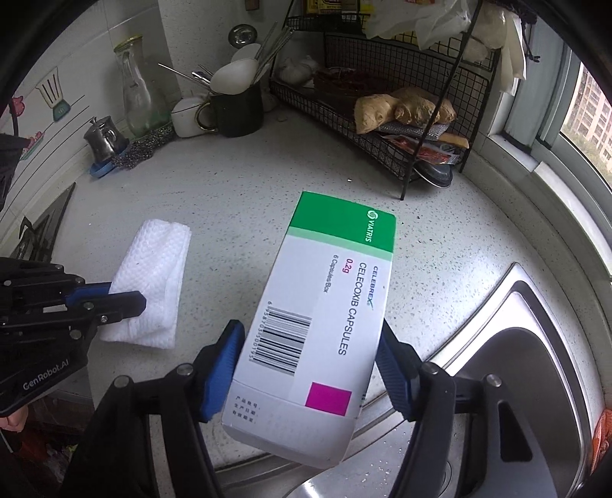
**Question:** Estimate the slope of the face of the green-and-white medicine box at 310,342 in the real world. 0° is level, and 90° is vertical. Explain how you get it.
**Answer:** Normal (right, down, forward): [-0.03, -0.52, -0.85]
Up: [-0.03, -0.55, -0.83]
Result: 2 degrees

